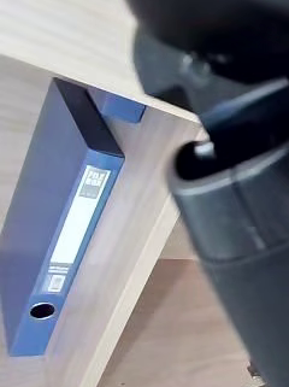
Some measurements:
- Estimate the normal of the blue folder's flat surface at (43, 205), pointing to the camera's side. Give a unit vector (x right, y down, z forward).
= [-0.91, -0.14, -0.39]
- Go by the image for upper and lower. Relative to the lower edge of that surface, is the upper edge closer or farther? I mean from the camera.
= farther
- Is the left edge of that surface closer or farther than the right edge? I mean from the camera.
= farther
